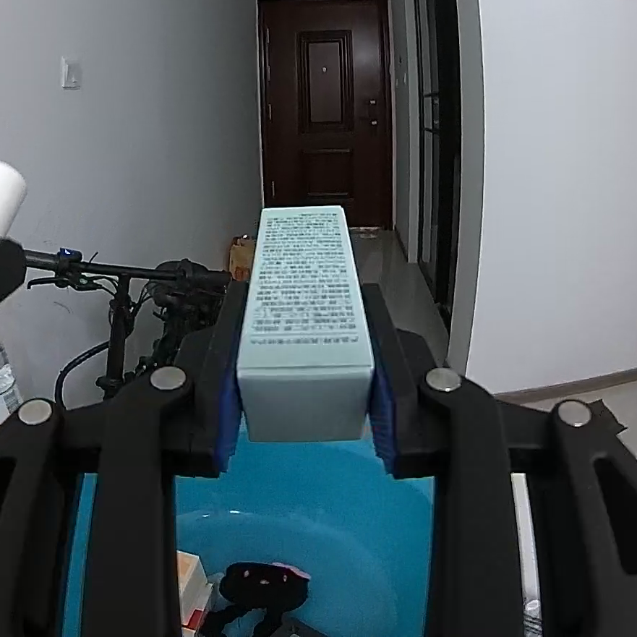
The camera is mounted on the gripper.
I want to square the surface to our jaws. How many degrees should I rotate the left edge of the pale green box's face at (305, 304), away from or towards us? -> Turn it towards us by 1 degree.
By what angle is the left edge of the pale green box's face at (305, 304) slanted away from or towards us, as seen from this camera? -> Away by 1 degree.
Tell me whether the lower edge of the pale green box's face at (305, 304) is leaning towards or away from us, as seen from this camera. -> Towards.
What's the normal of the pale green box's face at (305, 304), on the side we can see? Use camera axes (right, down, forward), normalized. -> (0.00, -0.75, -0.66)
